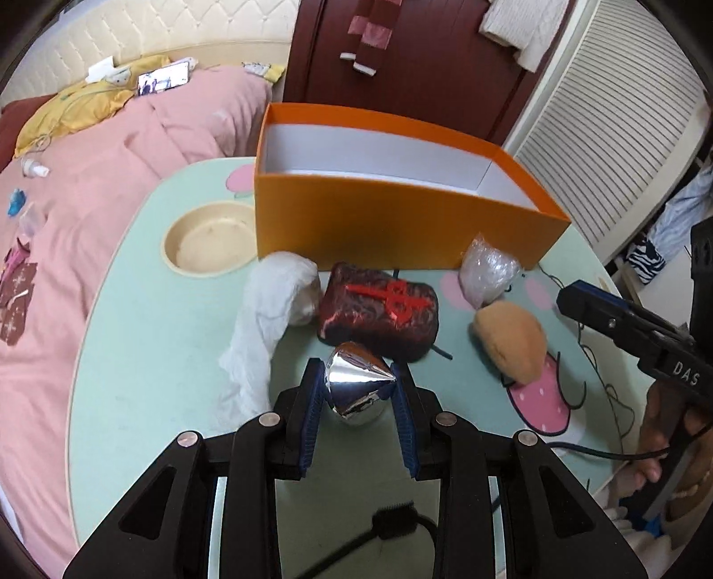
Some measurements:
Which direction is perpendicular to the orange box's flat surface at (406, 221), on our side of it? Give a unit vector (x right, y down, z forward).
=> (0.21, 0.82, -0.53)
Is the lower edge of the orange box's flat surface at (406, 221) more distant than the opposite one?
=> Yes.
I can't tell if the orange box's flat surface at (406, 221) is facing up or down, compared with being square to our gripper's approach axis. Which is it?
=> Down.
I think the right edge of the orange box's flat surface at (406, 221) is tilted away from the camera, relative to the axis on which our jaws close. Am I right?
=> Yes.
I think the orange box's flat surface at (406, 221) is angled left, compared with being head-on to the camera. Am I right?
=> No.
